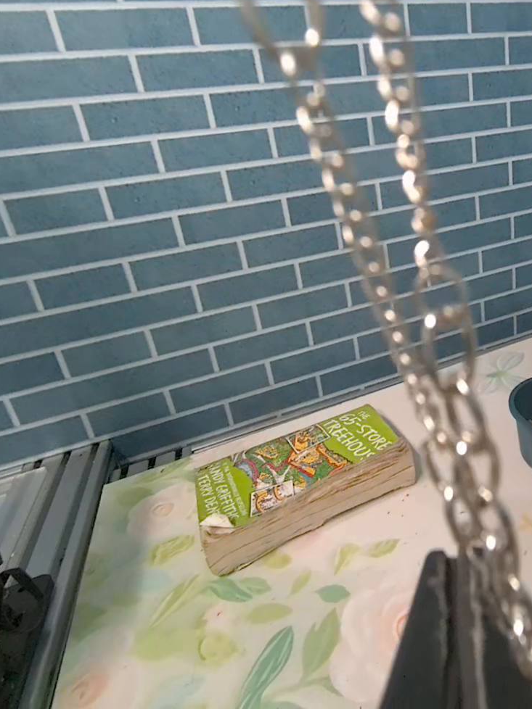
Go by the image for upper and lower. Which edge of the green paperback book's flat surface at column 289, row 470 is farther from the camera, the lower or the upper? upper
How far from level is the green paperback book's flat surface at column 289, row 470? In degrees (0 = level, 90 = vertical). 3°
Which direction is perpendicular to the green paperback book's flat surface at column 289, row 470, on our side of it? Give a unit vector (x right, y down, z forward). x=-0.21, y=-0.90, z=-0.37
